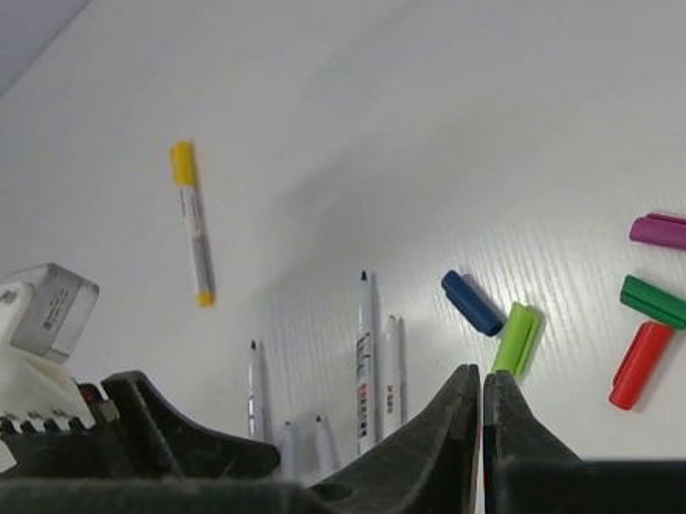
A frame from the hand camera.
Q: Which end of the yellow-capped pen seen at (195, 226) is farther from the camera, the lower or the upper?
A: Upper.
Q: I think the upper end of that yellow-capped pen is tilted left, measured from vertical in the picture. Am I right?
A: Yes.
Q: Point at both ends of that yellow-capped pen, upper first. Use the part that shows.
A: (180, 141) and (210, 307)
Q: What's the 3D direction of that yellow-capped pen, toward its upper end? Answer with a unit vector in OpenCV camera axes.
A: x=-0.22, y=-0.88, z=0.42
